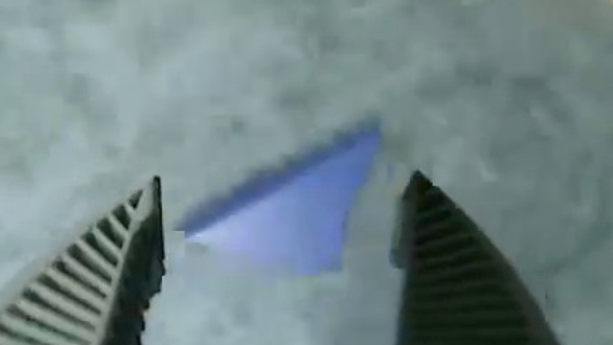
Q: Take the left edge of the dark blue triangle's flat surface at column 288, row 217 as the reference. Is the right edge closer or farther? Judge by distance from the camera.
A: farther
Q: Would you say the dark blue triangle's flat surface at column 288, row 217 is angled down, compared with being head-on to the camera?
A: yes
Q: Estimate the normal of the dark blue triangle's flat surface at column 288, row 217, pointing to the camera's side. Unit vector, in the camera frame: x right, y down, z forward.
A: x=0.17, y=0.46, z=-0.87
